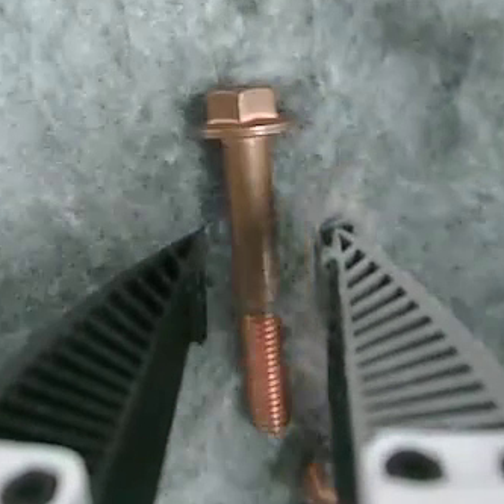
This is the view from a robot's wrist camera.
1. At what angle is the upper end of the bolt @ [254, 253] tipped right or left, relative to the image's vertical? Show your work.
Ends: upper [242, 86]; lower [267, 436]
Result: 4° left
